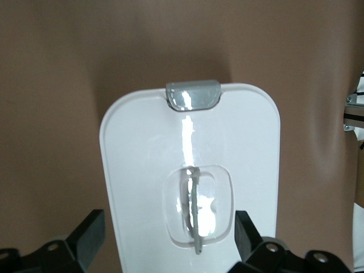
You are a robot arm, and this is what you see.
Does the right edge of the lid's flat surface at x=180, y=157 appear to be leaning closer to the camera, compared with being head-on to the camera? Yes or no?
No.
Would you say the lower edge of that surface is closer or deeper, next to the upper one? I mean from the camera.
Deeper.
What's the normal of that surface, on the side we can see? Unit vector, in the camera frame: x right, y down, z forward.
[0.15, 0.25, -0.96]
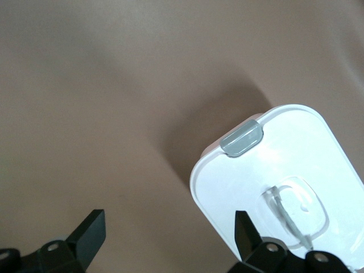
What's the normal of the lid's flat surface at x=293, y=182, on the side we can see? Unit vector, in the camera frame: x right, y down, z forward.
[0.01, 0.20, -0.98]
